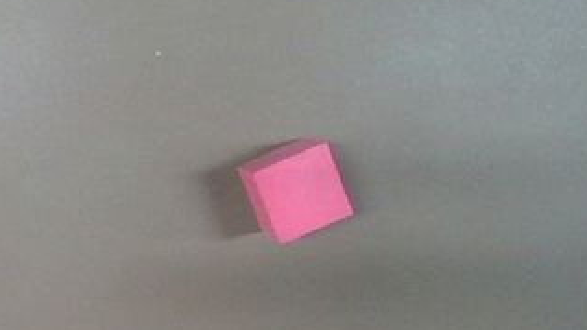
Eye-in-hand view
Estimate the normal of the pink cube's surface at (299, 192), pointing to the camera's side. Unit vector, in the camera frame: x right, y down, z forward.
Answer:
x=0.25, y=0.09, z=-0.96
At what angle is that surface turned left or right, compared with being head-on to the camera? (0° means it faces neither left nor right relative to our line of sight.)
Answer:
Right by 15 degrees
